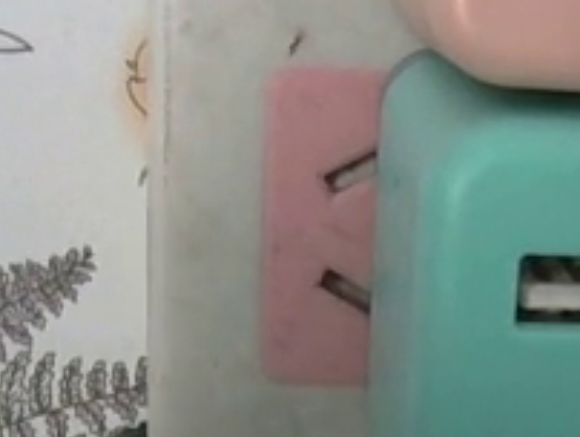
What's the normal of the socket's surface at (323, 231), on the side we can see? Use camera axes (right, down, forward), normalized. x=-0.10, y=0.21, z=-0.97
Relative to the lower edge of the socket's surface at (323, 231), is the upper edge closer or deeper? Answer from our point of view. Closer
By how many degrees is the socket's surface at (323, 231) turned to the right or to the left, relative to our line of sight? To the left by 4 degrees
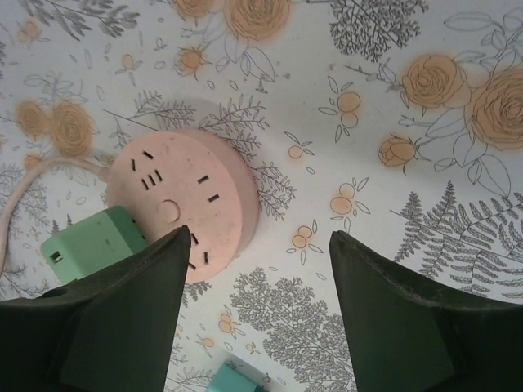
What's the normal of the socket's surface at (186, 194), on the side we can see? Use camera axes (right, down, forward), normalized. x=-0.32, y=0.24, z=-0.92
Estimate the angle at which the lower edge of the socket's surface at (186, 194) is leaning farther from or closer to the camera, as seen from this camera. Farther from the camera by 16 degrees
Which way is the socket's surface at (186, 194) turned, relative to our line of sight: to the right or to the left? To the left
